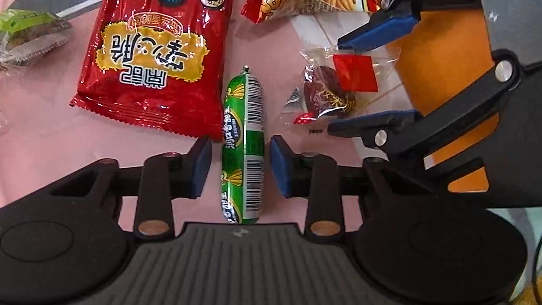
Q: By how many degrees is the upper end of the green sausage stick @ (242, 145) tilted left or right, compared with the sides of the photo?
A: right by 3 degrees
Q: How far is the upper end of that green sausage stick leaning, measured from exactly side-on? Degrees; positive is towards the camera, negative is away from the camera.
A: -5
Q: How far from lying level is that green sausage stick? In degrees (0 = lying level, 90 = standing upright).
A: 2 degrees
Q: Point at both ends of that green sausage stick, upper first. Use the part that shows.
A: (246, 66) and (238, 223)
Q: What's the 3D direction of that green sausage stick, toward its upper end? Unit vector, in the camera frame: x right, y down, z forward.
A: x=0.03, y=-1.00, z=0.06
